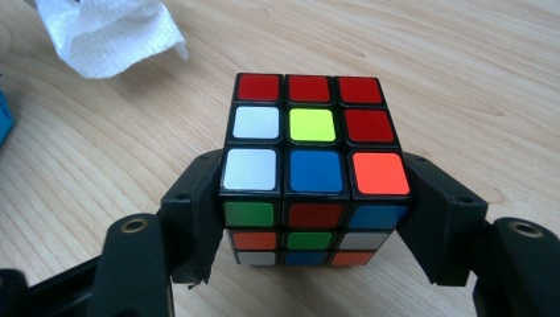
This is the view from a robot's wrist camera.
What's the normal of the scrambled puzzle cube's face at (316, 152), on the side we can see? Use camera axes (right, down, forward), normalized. x=0.04, y=-0.54, z=-0.84
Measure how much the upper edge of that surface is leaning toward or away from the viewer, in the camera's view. 34° away from the viewer.
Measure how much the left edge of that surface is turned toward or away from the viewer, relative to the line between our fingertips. 2° toward the viewer.
